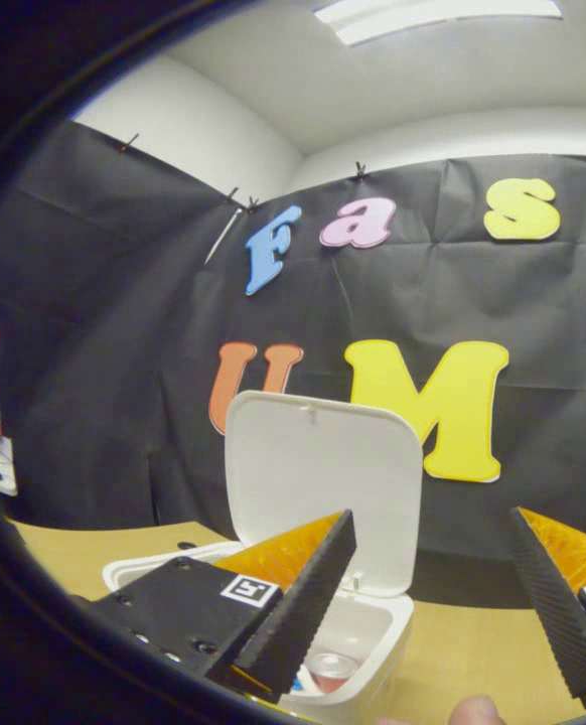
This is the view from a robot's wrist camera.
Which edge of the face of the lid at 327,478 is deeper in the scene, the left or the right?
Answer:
left
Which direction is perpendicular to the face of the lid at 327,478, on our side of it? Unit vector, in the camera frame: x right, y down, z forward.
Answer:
x=-0.58, y=-0.13, z=-0.80
